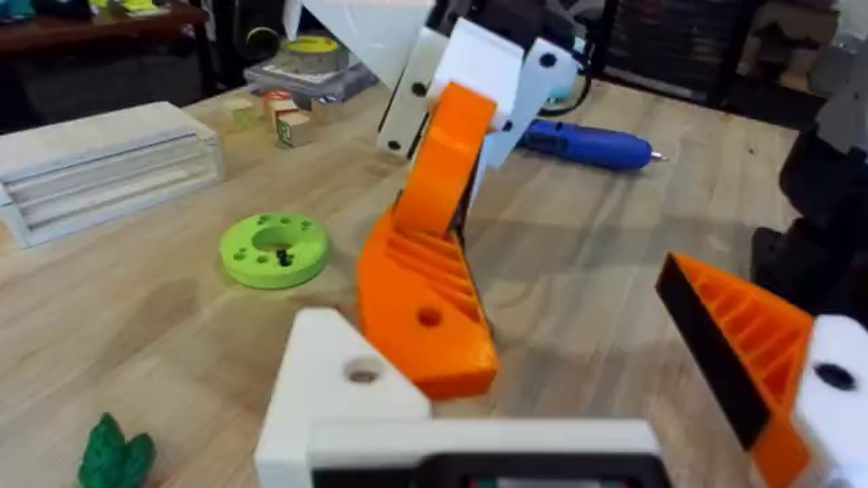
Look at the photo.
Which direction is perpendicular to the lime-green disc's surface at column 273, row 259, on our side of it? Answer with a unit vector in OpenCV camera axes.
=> (0.10, -0.78, -0.62)
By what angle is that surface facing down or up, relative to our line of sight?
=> 50° up
